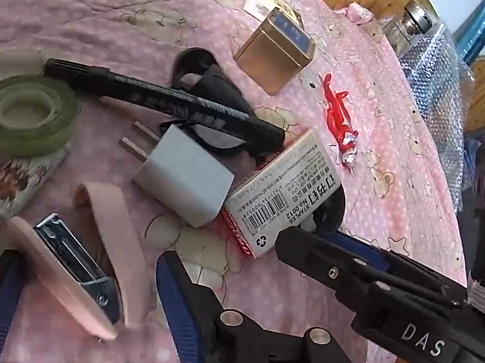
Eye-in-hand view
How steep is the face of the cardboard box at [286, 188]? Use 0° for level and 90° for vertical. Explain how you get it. Normal (right, down, forward): [0.29, 0.00, -0.96]
Up: [0.63, -0.39, -0.68]
Result: 34 degrees
